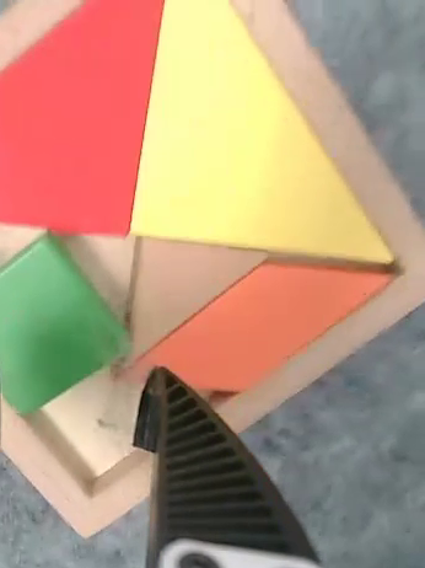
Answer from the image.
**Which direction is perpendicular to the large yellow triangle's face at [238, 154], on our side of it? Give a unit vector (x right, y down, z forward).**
[0.33, 0.18, -0.93]

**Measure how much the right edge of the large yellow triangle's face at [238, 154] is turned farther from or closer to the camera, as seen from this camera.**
21 deg farther from the camera

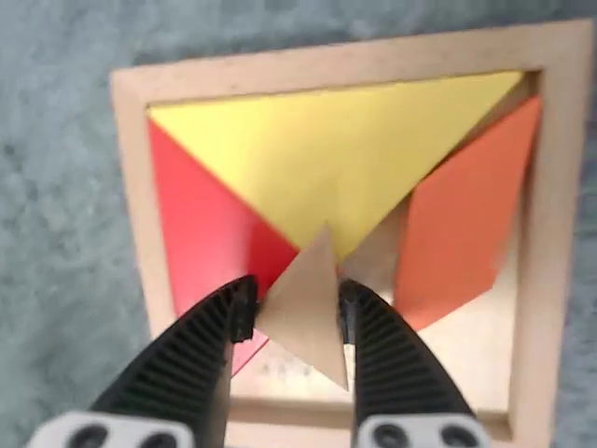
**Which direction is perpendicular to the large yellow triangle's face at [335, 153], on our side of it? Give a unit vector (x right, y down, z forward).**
[-0.24, 0.26, -0.94]

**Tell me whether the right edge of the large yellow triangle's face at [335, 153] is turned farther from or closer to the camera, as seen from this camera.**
closer to the camera

